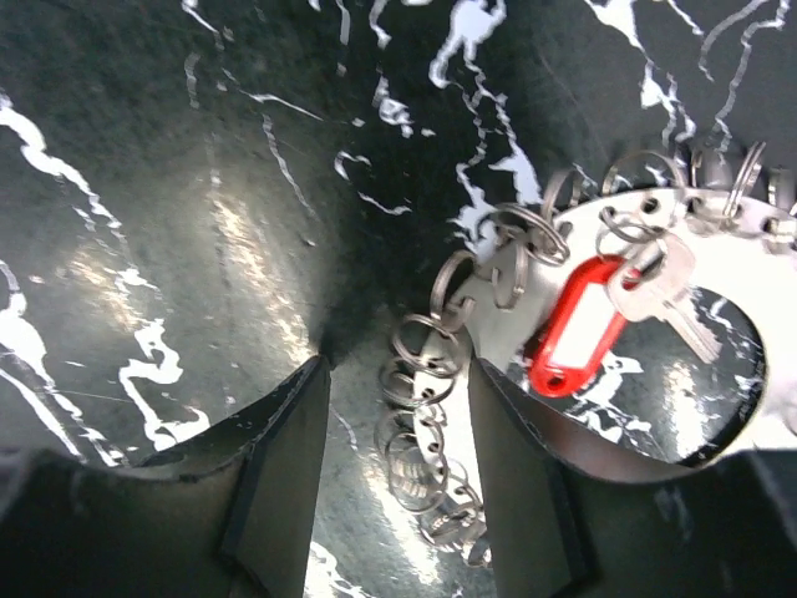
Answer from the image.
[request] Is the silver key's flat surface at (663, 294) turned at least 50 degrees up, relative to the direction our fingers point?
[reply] nope
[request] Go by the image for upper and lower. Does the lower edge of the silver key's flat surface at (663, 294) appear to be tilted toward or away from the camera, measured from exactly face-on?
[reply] away from the camera
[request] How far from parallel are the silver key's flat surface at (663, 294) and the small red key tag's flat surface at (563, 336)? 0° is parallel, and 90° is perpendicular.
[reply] 13 degrees
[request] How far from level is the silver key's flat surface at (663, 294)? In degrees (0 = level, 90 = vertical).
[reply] 18 degrees
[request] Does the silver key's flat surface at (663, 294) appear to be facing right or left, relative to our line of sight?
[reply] right
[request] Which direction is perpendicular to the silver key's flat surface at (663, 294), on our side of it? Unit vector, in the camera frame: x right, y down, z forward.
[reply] [0.27, 0.30, -0.91]
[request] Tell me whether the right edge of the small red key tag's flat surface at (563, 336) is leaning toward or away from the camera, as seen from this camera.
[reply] away from the camera
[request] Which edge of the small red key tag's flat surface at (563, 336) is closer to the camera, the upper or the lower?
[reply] the upper edge
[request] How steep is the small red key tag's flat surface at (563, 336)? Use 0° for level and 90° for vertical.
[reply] 8 degrees
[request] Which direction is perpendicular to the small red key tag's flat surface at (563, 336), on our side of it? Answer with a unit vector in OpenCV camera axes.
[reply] [0.12, 0.47, -0.88]
